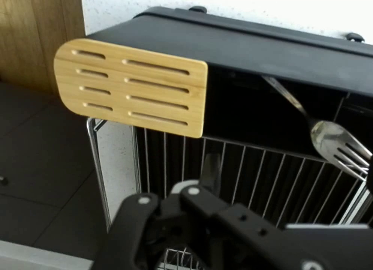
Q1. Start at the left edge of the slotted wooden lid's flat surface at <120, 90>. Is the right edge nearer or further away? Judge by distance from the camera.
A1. nearer

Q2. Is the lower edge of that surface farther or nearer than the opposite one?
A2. farther

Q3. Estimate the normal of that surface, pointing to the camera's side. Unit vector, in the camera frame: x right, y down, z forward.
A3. (-0.29, 0.53, -0.80)

